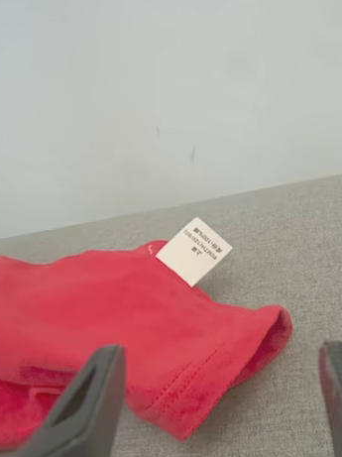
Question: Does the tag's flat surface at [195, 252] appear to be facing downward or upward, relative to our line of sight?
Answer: Upward.

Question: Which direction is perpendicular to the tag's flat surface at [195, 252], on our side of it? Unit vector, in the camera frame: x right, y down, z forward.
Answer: [0.04, -0.38, -0.93]

